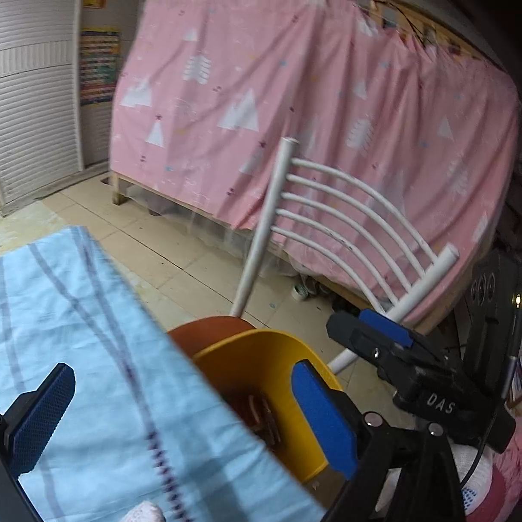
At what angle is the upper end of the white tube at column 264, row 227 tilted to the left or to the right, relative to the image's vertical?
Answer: Right by 16 deg
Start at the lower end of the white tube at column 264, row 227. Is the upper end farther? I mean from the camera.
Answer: No
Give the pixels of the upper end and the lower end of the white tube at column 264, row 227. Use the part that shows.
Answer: column 287, row 137 and column 235, row 316
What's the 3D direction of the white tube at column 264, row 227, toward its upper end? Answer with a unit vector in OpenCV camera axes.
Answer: [0.28, -0.82, -0.49]
